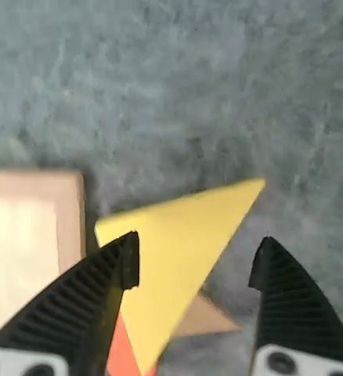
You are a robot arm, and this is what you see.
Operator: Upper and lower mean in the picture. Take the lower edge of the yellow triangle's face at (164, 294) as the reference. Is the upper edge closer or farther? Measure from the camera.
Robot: closer
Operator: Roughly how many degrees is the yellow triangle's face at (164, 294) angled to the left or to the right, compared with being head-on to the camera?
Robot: to the left by 3 degrees
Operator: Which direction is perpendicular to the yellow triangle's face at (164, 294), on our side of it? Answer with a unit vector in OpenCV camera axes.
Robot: x=-0.02, y=0.19, z=-0.98
